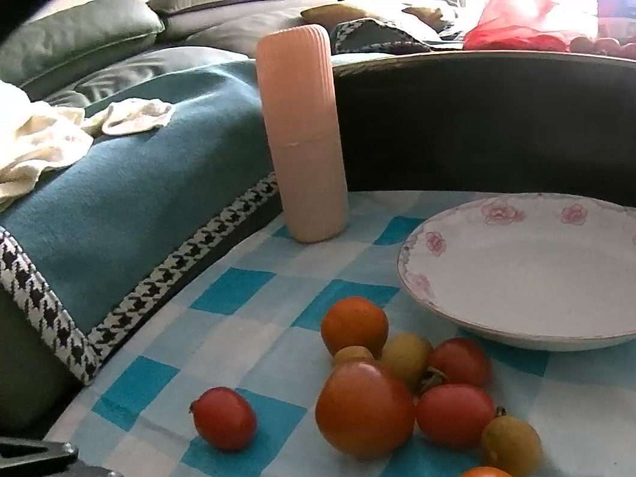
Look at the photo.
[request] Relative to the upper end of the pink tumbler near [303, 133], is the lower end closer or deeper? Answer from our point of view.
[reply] Deeper
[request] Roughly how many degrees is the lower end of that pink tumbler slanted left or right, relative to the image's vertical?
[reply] 7° right
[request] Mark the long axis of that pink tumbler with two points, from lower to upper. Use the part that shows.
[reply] [320, 242] and [293, 27]
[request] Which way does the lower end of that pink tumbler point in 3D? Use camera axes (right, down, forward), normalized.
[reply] [0.19, 0.90, 0.40]
